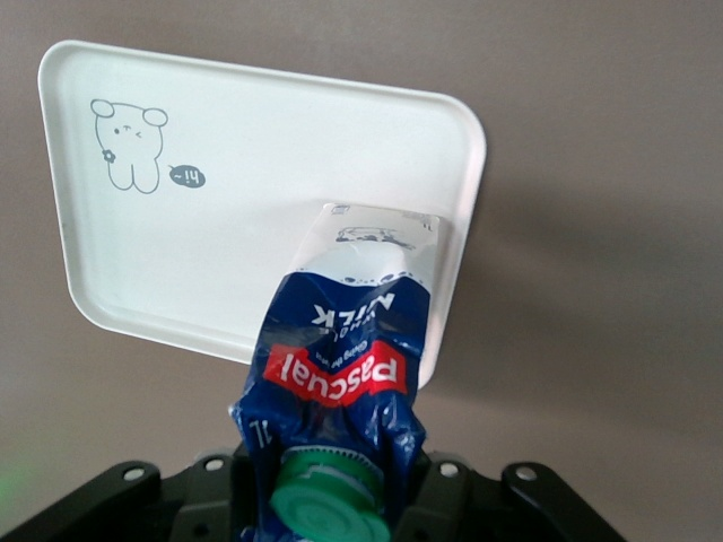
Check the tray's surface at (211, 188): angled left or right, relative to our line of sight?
left
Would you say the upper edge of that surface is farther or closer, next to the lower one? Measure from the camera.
closer
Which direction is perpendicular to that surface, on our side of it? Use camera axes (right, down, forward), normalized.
x=-0.20, y=0.36, z=-0.91
